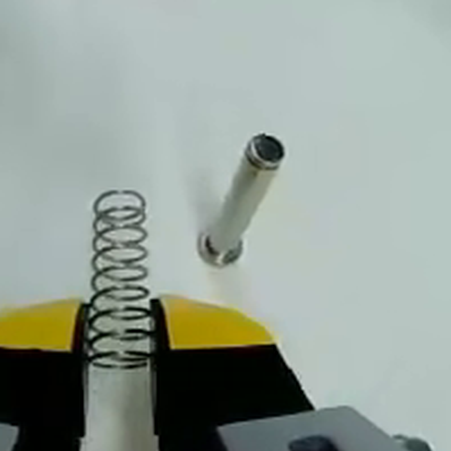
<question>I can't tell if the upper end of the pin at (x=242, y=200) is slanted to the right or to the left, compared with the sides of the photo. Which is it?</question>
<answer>To the right.</answer>
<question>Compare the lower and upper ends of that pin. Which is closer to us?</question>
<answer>The upper end.</answer>
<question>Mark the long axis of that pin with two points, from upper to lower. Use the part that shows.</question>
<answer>(x=273, y=136) and (x=209, y=262)</answer>
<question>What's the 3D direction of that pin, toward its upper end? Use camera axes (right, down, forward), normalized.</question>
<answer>(0.25, -0.51, -0.82)</answer>
